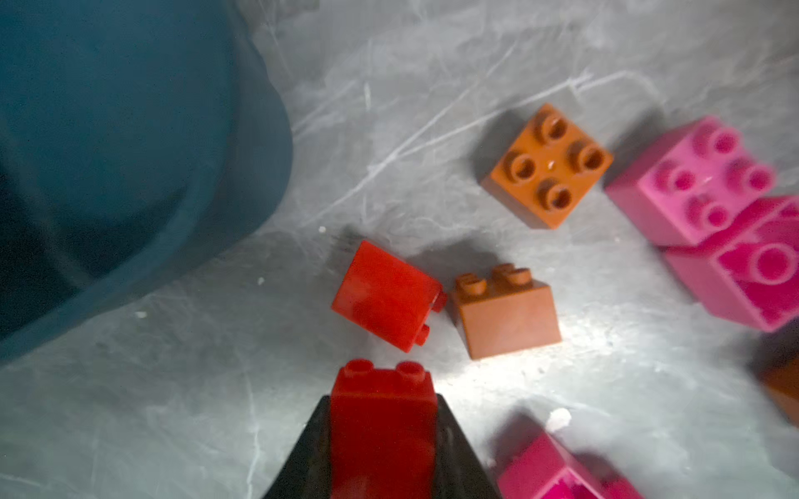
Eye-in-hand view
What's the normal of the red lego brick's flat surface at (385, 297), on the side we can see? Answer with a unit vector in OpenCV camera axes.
(-0.04, 0.01, -1.00)
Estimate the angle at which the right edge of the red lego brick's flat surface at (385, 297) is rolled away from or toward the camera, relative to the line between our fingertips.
5° toward the camera
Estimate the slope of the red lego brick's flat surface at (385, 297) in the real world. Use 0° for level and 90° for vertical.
3°
